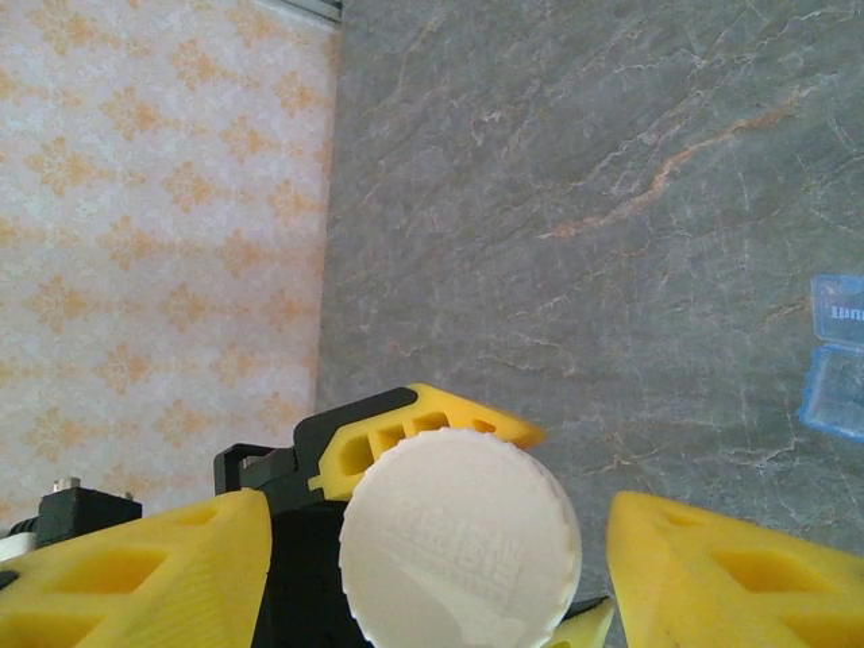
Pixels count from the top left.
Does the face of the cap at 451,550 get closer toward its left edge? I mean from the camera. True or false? false
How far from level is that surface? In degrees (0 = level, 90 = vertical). 41 deg
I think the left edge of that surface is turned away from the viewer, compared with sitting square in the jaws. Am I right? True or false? true
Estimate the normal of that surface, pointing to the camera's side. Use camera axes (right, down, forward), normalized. x=-0.23, y=-0.30, z=-0.93
